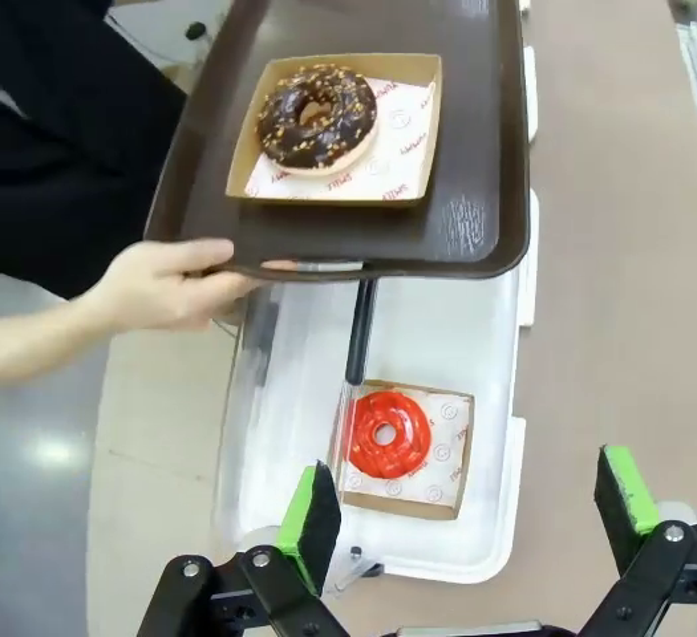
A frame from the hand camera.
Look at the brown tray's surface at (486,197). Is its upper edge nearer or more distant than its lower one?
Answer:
More distant.
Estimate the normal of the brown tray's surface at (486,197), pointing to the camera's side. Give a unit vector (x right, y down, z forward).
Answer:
x=-0.28, y=-0.22, z=-0.94
